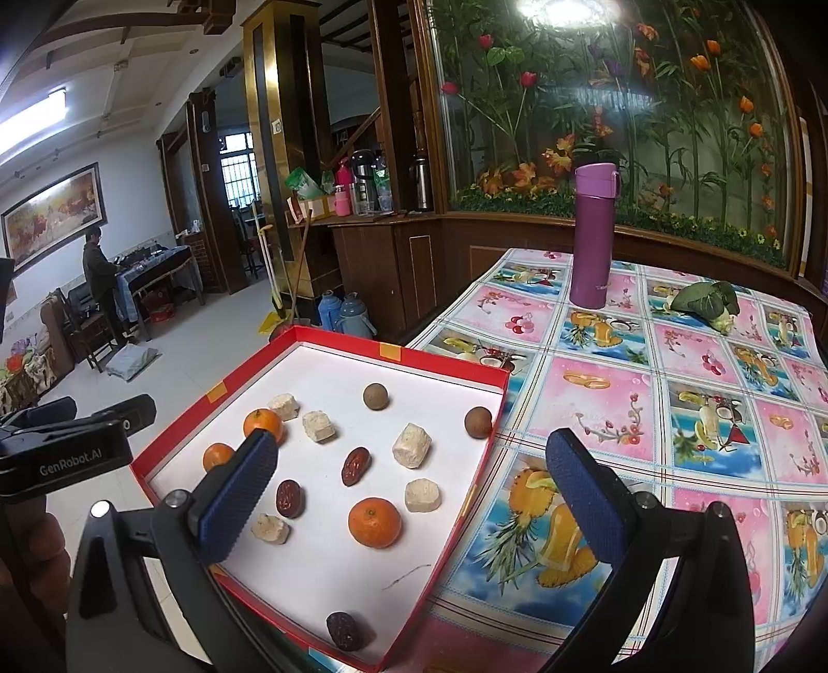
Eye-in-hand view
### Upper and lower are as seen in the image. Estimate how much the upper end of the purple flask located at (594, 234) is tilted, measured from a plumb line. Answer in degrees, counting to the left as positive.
4

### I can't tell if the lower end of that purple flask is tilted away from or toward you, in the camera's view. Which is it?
Away from me

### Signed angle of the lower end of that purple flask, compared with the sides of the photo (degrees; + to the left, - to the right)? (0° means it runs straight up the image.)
3

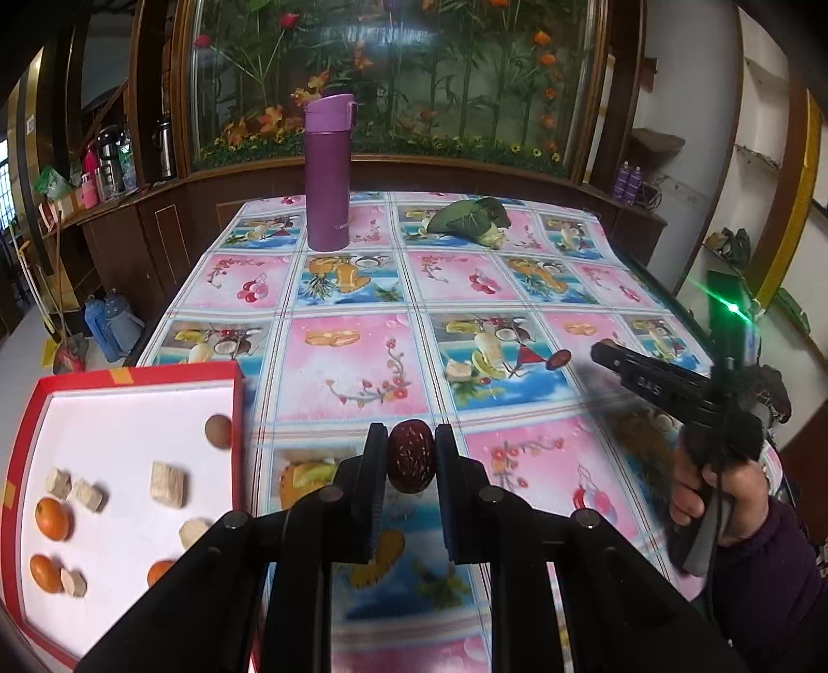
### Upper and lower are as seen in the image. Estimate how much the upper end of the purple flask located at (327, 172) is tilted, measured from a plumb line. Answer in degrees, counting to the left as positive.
1

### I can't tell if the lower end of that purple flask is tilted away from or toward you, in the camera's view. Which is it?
Away from me

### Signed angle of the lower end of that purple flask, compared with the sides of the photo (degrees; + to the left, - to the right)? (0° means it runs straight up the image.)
-1

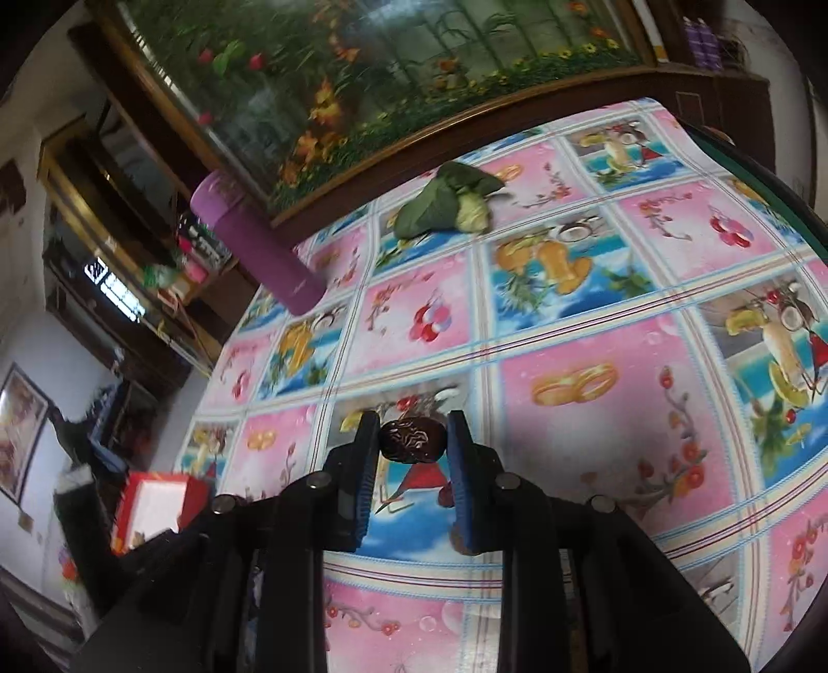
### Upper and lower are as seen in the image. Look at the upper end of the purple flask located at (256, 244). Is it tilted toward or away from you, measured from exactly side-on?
Toward me

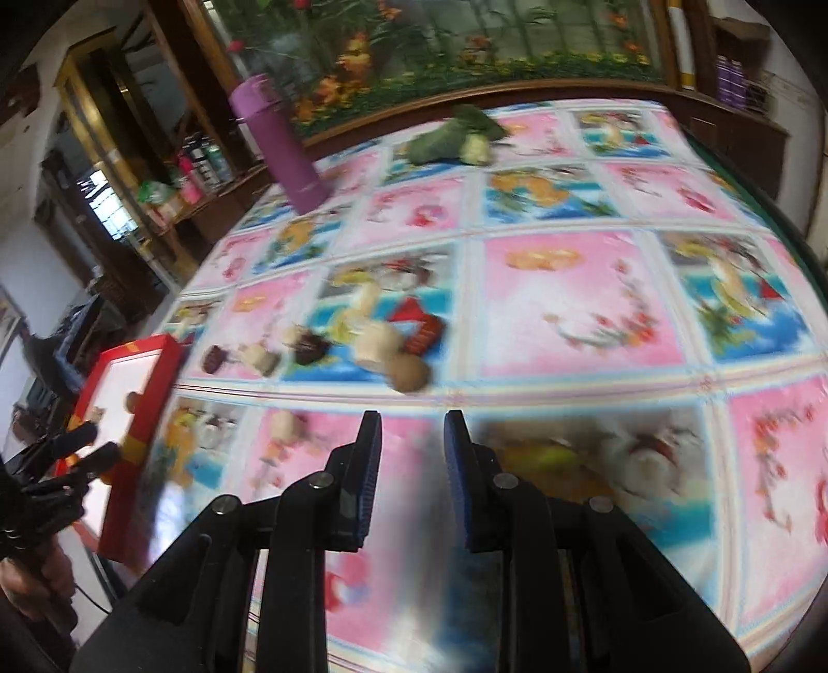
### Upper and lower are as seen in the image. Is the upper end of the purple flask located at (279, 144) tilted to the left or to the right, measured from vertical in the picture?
To the left

